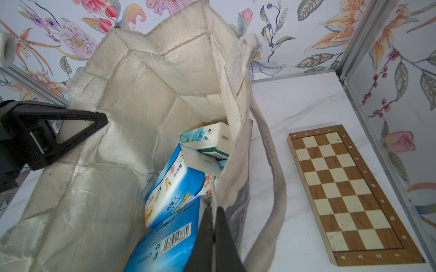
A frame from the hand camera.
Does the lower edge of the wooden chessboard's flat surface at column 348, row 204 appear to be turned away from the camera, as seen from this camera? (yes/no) No
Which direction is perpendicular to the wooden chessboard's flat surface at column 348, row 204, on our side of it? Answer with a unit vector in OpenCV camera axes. [-0.21, -0.49, -0.85]
